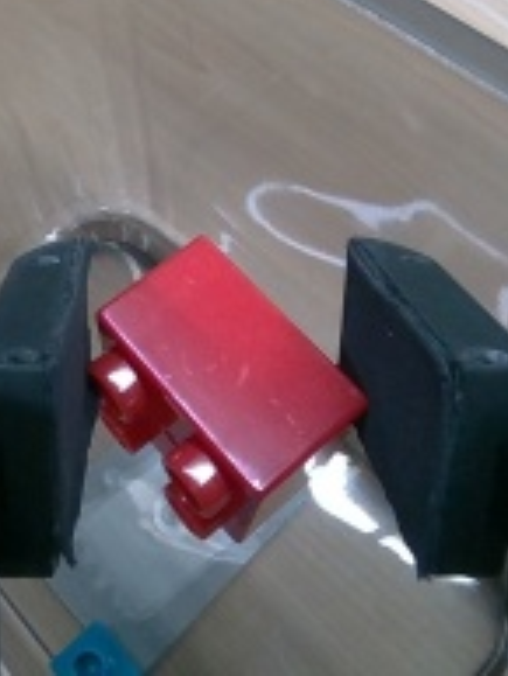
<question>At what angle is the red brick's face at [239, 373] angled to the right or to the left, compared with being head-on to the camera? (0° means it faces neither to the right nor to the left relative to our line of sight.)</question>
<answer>9° right.</answer>
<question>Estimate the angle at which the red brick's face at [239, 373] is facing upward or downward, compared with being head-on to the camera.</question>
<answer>26° up.</answer>
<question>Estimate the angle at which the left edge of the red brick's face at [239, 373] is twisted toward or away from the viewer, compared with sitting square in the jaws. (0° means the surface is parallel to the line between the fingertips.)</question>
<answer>2° toward.</answer>
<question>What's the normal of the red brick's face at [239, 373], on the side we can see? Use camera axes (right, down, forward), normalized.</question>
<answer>[0.16, -0.47, -0.87]</answer>
